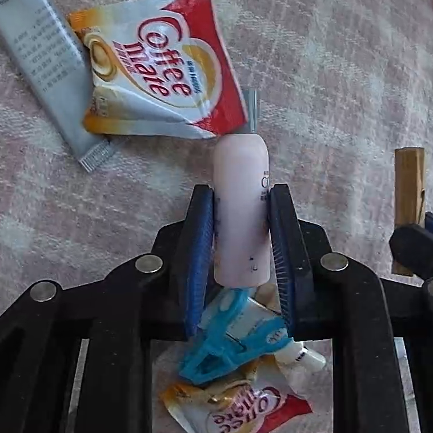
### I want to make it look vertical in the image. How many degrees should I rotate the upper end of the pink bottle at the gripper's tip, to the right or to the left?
turn it to the right by 1°

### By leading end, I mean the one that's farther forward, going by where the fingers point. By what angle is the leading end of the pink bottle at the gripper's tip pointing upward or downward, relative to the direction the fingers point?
upward by 64°

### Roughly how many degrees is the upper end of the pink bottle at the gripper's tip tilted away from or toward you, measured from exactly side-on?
toward me by 7°

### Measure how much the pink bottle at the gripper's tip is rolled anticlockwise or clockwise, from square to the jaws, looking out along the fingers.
anticlockwise by 1°

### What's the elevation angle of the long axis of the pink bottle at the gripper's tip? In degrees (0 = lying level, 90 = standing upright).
0°

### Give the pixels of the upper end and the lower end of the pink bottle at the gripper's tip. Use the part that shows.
240,133 and 243,288

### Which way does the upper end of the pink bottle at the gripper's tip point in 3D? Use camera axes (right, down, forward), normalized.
[-0.02, -0.99, -0.13]

